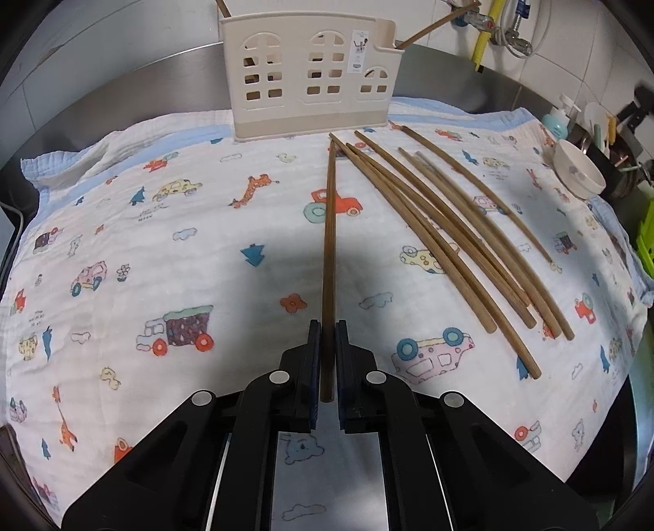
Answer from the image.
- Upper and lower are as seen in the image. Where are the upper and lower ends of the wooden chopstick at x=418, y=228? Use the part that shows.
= x=329, y=134 and x=493, y=332
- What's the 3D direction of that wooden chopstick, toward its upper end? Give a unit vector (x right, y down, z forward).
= x=-0.44, y=-0.77, z=0.47
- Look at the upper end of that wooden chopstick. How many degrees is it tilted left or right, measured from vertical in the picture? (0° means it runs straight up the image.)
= 40° left.
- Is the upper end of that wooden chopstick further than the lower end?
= Yes.
